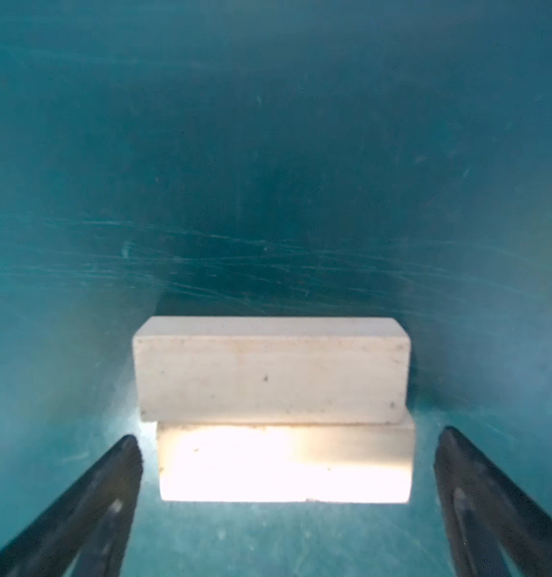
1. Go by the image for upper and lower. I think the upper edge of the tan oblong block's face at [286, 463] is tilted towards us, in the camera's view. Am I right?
Yes
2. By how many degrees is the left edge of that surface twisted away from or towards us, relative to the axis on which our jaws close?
0°
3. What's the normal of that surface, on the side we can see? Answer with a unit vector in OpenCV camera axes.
[-0.01, 0.27, -0.96]
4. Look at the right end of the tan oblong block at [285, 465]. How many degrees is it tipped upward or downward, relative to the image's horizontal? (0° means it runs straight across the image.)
2° down
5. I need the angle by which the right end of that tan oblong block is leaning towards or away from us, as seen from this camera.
3° away
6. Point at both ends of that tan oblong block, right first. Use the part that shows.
[422, 471] and [151, 459]
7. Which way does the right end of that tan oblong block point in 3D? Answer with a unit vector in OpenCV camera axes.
[1.00, 0.05, 0.00]
